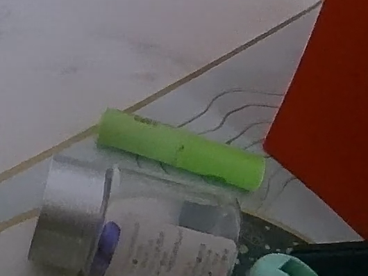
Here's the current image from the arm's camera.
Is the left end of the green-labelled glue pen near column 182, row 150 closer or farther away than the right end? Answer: Closer
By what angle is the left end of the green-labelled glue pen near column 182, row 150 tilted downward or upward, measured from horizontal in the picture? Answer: 18° up
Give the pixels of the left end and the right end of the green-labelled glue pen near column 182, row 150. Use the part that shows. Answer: column 99, row 124 and column 263, row 177
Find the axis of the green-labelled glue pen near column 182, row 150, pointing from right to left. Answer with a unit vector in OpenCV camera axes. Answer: [-0.94, -0.28, -0.21]
